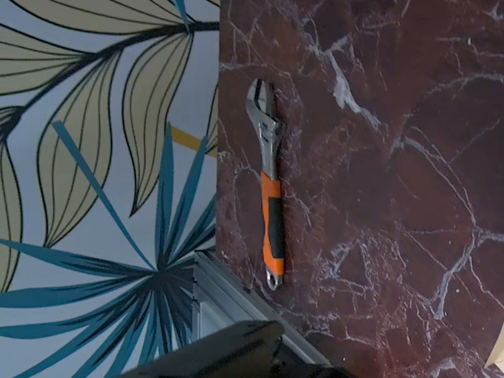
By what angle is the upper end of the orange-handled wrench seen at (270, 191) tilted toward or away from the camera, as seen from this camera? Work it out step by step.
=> Ends: upper (264, 80); lower (276, 289)
Axis, lower to upper (right, down, forward): [0.00, -1.00, -0.02]
Result: Toward by 1°.
